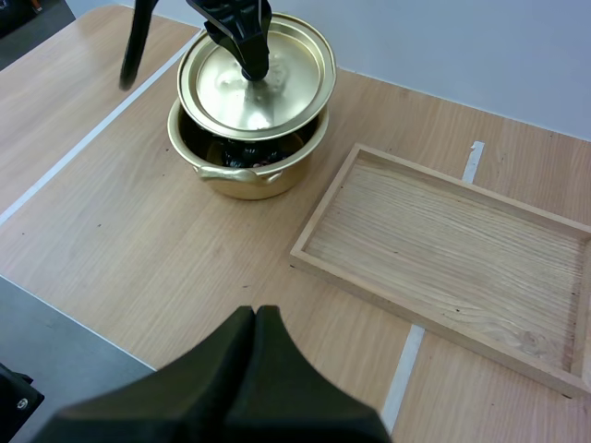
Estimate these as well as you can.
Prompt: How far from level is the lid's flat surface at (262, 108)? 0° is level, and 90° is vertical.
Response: 14°

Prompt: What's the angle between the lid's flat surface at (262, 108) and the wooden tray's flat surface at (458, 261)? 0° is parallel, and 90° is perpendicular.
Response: 14°

